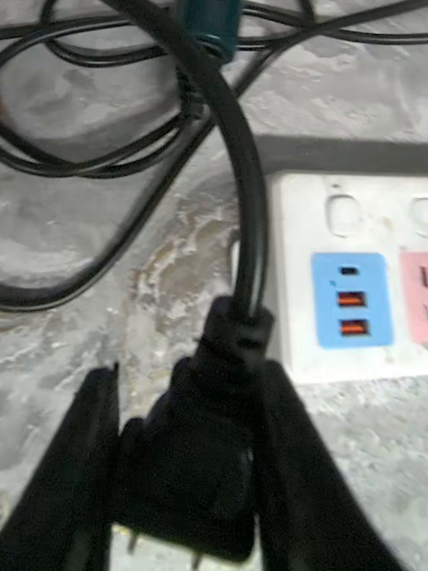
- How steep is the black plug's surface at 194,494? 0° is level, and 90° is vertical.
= 17°
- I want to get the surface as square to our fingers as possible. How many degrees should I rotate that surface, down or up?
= turn it down by 36°
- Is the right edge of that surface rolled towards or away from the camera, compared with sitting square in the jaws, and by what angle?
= towards by 3°
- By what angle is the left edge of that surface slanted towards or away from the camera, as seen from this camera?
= away by 2°
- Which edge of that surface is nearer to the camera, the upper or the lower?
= upper
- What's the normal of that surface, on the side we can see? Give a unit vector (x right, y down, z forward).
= x=0.00, y=0.15, z=-0.99
